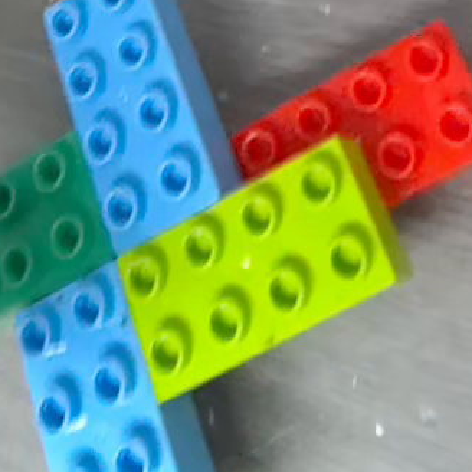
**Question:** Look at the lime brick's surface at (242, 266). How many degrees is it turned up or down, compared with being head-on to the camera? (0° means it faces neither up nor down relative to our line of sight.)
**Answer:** 4° down.

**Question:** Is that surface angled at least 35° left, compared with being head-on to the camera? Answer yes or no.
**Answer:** No.

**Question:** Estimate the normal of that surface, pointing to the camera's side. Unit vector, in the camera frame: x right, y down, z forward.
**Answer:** (-0.33, 0.04, -0.94)

